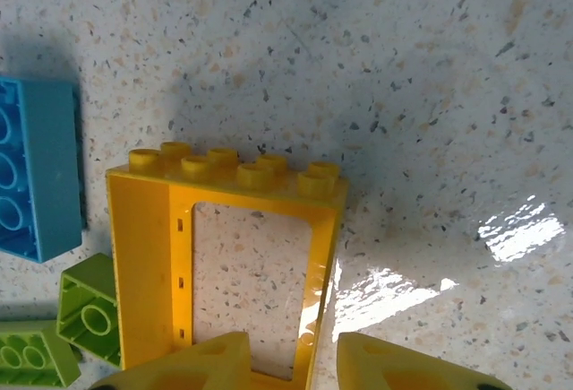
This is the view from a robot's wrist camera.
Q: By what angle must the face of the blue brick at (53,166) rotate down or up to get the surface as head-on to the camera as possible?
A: Turn it 13° up
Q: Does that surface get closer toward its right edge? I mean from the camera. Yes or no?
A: No
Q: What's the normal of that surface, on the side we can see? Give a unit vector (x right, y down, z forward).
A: [0.95, 0.22, -0.24]
